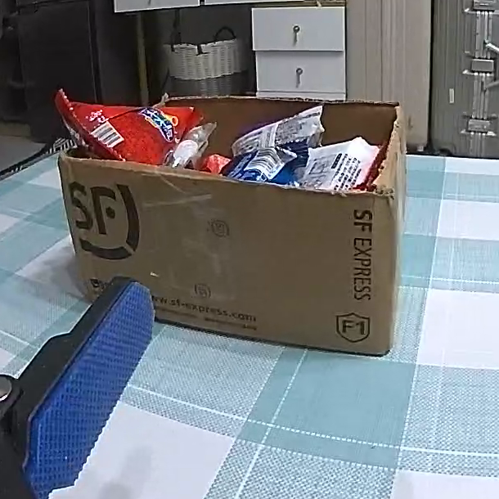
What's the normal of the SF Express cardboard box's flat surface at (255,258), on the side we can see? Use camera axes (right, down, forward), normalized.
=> x=-0.36, y=0.51, z=-0.78
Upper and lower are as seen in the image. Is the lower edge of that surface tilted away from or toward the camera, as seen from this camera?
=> Away
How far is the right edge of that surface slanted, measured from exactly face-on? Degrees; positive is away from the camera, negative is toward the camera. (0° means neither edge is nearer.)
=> -24
